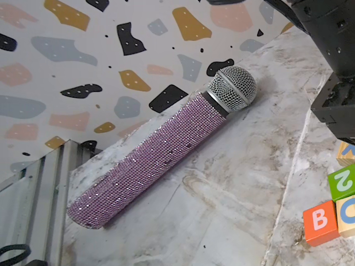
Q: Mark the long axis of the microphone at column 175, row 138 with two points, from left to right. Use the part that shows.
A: column 78, row 224 and column 249, row 73
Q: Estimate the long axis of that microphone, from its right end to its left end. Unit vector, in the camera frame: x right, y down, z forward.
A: [-0.68, 0.70, 0.20]
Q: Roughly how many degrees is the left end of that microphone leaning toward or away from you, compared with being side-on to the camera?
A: 13 deg away
